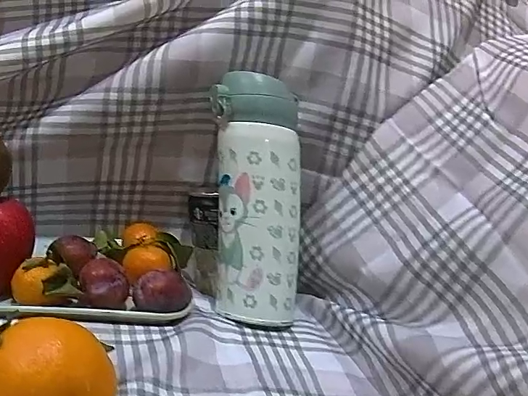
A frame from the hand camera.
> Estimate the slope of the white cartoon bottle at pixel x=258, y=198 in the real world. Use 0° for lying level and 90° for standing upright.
70°.
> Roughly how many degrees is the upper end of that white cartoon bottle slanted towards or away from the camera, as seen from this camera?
Away from the camera by 4°.
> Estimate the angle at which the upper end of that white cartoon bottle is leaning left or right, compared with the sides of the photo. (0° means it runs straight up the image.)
Left by 1°.
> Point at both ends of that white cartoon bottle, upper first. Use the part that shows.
x=250, y=70 and x=254, y=326
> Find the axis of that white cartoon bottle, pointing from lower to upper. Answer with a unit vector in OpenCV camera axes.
[0.05, -1.00, 0.06]
